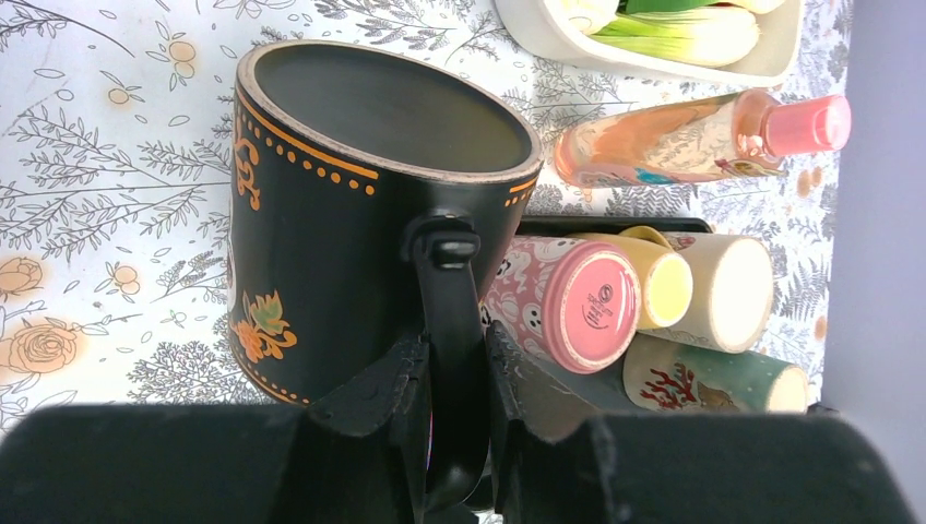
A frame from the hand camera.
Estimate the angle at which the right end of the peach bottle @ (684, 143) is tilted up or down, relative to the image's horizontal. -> 8° up.
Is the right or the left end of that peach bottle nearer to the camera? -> The right end.
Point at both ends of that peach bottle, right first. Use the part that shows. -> (850, 120) and (554, 161)
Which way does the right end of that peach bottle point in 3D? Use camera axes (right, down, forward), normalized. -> (0.64, 0.05, -0.76)
